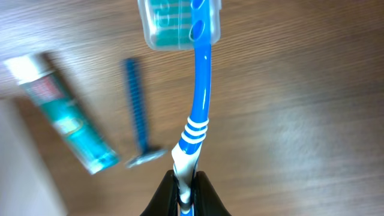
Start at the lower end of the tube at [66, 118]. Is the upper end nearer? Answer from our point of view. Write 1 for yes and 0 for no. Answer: 1
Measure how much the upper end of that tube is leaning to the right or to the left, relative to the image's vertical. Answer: Left by 35°.
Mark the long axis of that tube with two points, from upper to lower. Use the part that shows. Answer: [21, 55] and [104, 172]
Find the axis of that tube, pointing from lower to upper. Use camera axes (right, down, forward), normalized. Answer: x=-0.30, y=-0.84, z=-0.45
